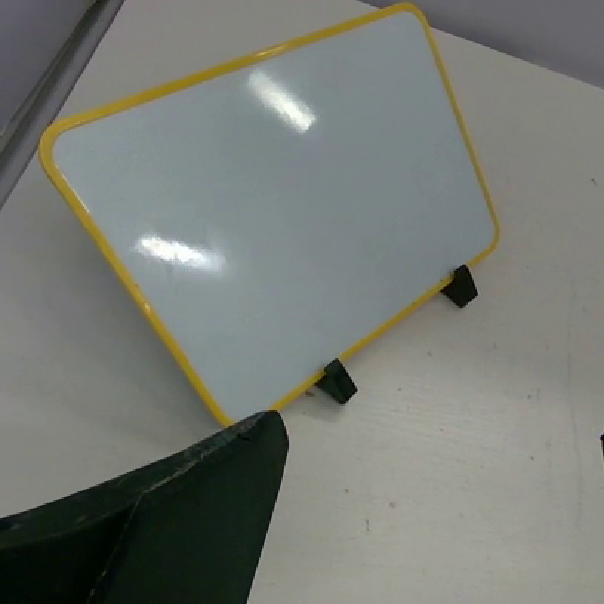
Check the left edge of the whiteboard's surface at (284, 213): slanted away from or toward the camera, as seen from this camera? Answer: toward
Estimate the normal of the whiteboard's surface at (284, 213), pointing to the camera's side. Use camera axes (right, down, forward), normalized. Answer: x=0.44, y=0.04, z=-0.90
